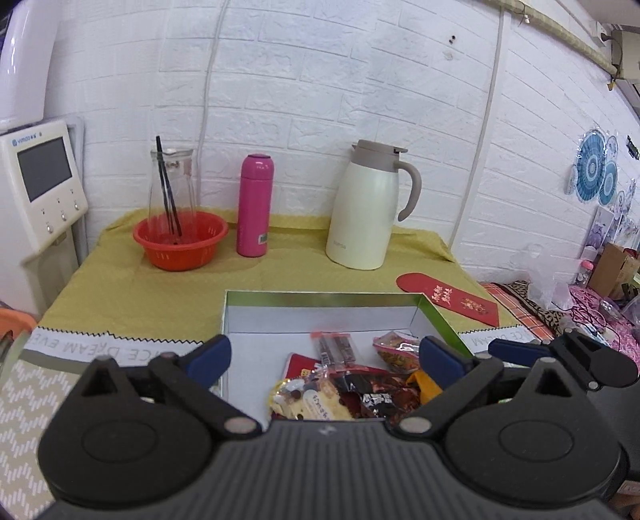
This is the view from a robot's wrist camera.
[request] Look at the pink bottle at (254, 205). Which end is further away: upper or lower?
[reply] The lower end.
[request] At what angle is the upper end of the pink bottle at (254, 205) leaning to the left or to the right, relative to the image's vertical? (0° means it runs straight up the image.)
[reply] To the right by 4 deg.
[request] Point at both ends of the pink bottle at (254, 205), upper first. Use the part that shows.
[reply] (258, 153) and (251, 257)
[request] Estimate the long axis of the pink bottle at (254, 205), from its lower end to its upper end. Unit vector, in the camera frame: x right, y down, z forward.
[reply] [0.14, -0.90, -0.41]
